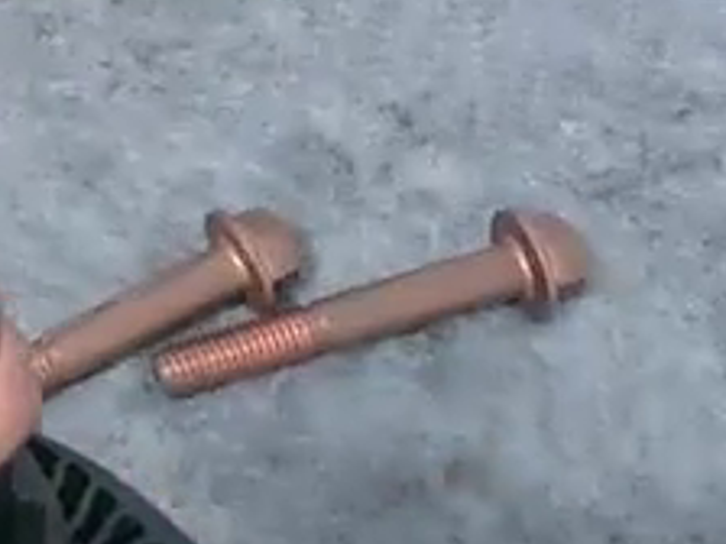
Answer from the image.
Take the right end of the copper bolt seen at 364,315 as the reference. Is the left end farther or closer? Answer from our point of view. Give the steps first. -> Ends: left 158,380; right 585,244
Axis, right to left (right, down, forward): (-0.91, 0.31, -0.29)
Result: Closer.
